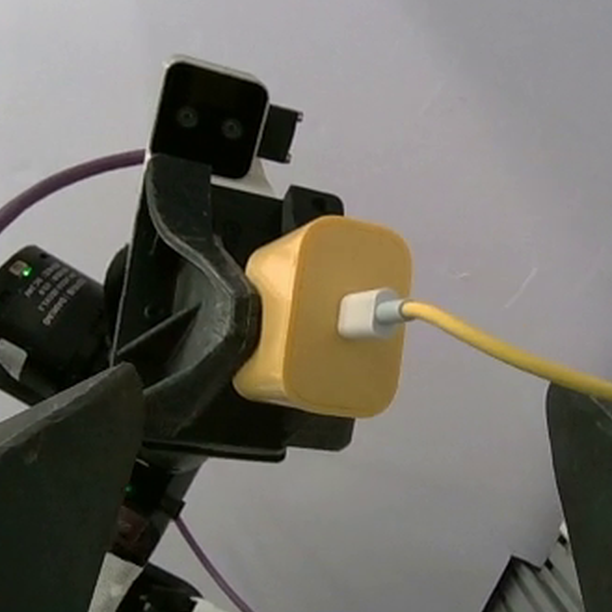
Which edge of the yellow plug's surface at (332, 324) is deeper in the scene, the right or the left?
Right
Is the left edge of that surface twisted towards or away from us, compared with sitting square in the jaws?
Towards
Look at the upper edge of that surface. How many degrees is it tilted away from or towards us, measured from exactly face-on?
Away by 2 degrees
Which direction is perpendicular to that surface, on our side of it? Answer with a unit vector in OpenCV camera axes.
[0.31, -0.06, -0.95]
